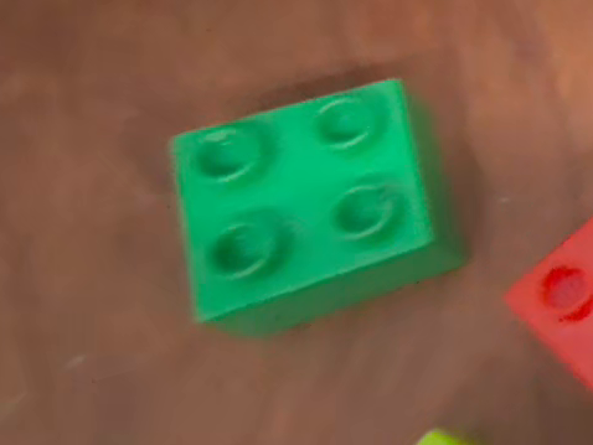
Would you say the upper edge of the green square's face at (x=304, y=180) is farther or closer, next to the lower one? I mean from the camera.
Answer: farther
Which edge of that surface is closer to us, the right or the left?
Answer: right
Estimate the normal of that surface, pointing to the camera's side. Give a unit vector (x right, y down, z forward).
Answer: (-0.38, -0.23, -0.90)
